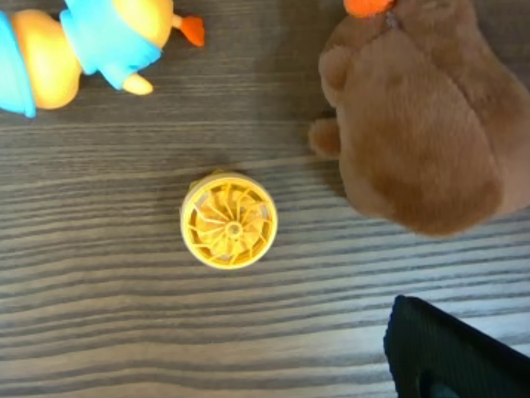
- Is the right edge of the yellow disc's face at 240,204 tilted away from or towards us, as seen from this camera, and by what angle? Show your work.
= Normal (right, down, forward): x=0.22, y=0.15, z=-0.96
Result: away from us by 10 degrees
